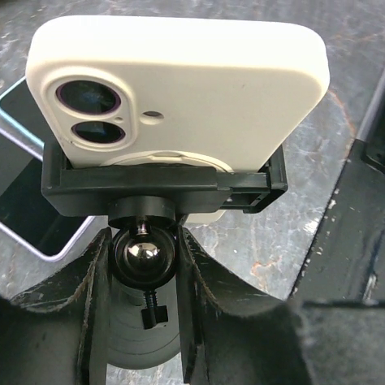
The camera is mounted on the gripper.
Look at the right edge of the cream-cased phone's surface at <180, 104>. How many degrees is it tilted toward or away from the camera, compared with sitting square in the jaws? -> toward by 1°
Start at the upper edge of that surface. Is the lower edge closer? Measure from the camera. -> no
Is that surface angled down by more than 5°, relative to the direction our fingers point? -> yes
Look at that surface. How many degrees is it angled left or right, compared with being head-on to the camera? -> right by 3°
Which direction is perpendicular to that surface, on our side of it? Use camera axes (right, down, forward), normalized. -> [0.03, 0.93, -0.36]
